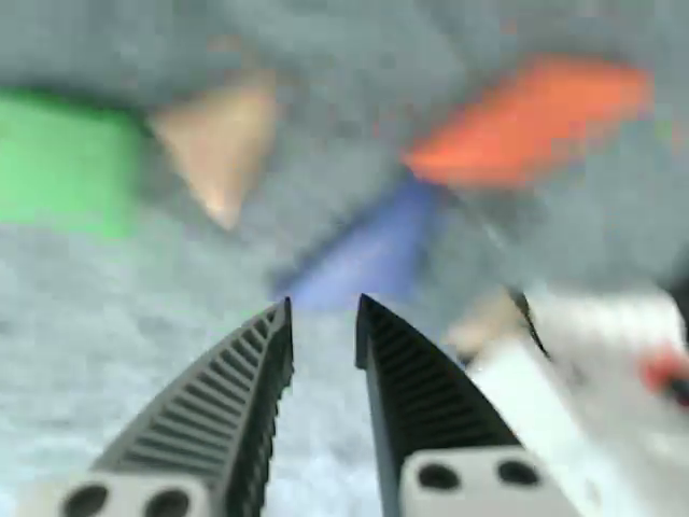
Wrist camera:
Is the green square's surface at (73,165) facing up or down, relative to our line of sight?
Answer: Down.
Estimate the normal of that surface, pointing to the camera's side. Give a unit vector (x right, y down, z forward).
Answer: (0.17, 0.63, -0.75)
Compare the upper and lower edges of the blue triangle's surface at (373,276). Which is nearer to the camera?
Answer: Upper.
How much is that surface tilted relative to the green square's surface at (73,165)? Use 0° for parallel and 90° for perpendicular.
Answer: 4 degrees.
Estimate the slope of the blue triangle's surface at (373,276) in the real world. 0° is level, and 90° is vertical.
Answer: 3 degrees.
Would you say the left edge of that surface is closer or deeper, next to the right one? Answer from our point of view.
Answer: Closer.
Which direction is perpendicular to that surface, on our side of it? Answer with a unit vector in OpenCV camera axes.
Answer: (0.16, 0.59, -0.79)
